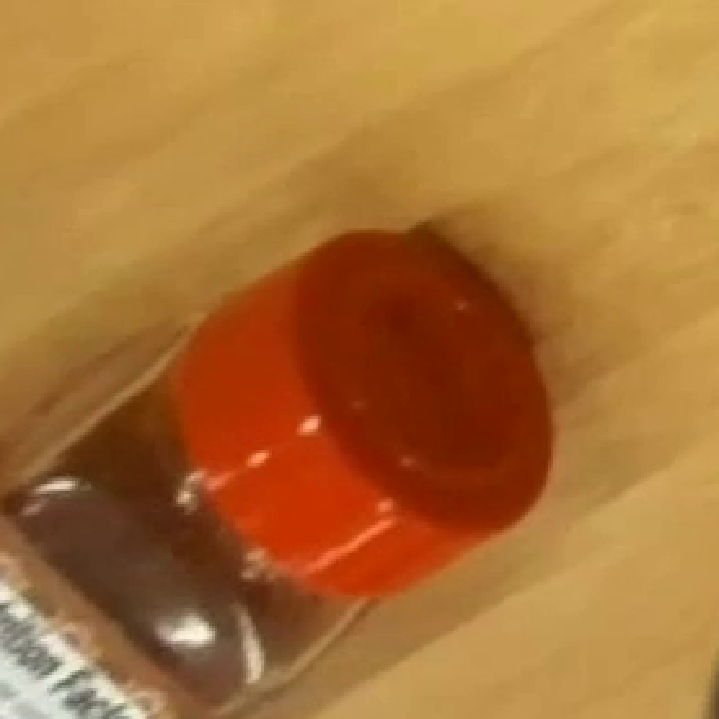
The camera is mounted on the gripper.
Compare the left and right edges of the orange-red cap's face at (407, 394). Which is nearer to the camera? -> the left edge
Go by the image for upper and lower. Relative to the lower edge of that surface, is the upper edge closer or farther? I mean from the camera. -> farther
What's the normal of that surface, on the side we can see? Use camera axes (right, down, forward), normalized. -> x=0.67, y=-0.35, z=-0.66
